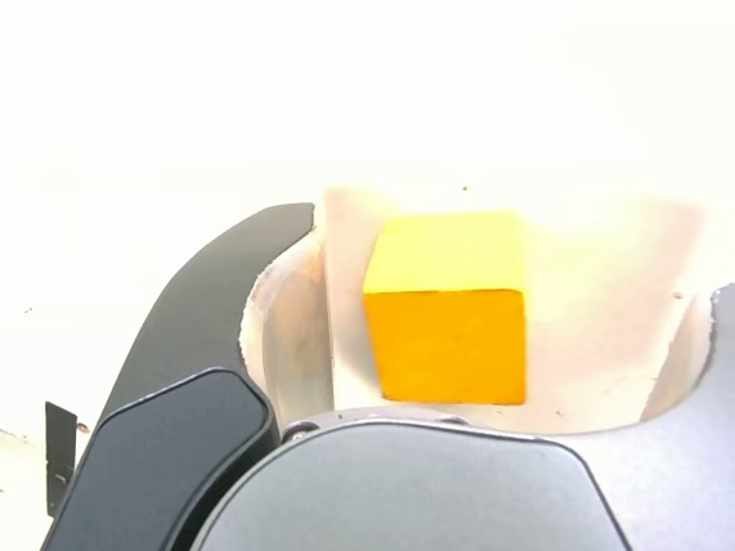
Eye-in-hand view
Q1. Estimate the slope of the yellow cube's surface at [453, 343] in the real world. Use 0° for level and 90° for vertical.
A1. 1 degree

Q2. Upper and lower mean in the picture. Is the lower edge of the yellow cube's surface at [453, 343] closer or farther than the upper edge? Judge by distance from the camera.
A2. Farther

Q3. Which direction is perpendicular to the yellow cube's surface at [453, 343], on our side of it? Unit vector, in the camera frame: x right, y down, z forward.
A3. x=-0.20, y=0.56, z=-0.81

